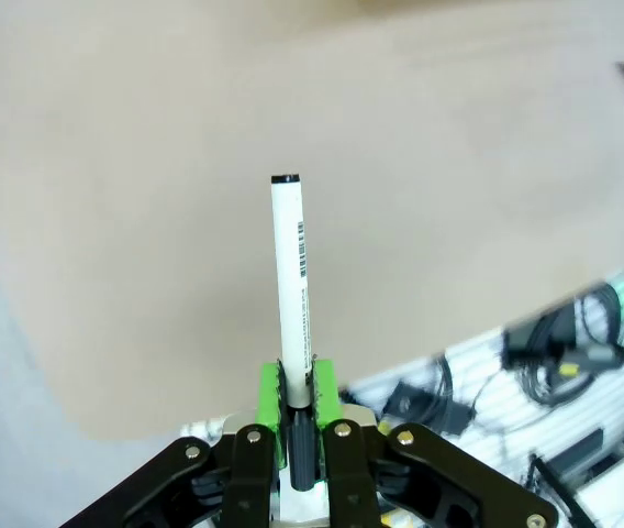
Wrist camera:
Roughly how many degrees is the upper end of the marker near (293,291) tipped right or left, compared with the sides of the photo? Left by 3 degrees.
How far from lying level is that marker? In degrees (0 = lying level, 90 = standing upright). 3 degrees.
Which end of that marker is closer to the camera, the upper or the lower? Upper.
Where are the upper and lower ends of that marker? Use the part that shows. (286,175) and (299,408)
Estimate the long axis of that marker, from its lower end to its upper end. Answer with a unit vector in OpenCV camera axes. x=-0.04, y=-0.96, z=-0.28
